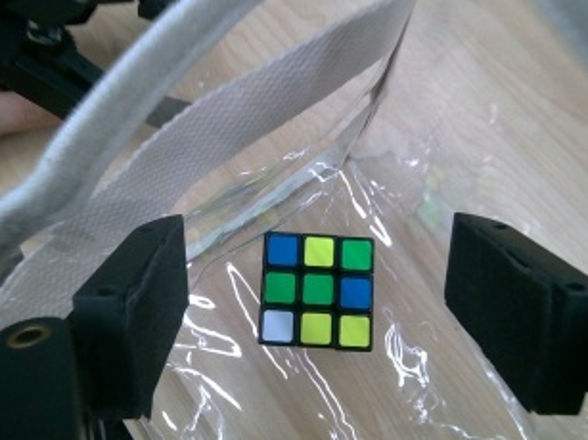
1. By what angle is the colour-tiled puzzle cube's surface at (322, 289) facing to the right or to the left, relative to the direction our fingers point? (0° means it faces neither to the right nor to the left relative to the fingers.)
To the left by 4°.
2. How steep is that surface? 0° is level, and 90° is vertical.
1°.
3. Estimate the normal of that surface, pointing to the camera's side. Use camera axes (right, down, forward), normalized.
x=-0.02, y=-0.16, z=-0.99
